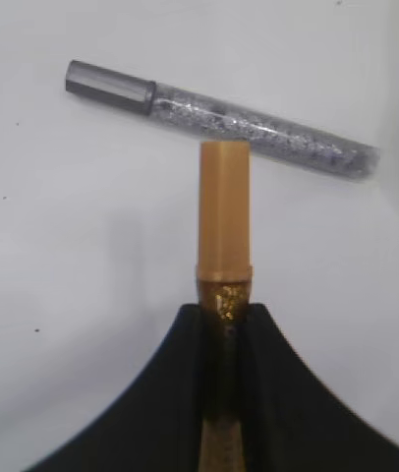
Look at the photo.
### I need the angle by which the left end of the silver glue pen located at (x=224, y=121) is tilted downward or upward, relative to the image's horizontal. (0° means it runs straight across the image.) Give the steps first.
Ends: left (x=66, y=71); right (x=374, y=168)
Result: 17 deg upward

